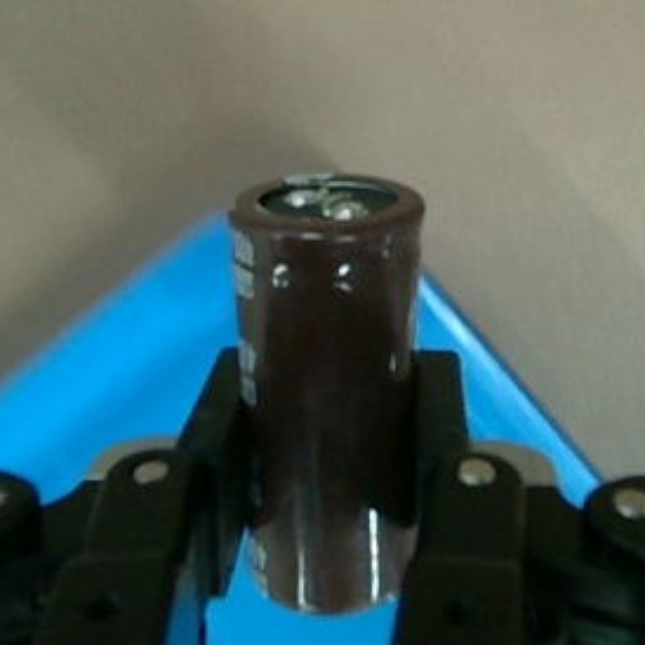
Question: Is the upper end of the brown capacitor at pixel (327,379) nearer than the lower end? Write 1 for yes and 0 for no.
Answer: 1

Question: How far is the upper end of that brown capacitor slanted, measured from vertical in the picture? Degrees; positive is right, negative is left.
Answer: -3

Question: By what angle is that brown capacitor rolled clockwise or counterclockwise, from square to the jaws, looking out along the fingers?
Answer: counterclockwise by 1 deg

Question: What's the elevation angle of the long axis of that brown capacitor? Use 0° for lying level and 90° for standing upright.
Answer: 3 deg

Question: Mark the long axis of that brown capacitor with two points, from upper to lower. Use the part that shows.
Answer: (316,175) and (340,611)

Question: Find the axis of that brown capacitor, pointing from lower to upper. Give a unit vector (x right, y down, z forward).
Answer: [-0.06, -0.91, -0.40]

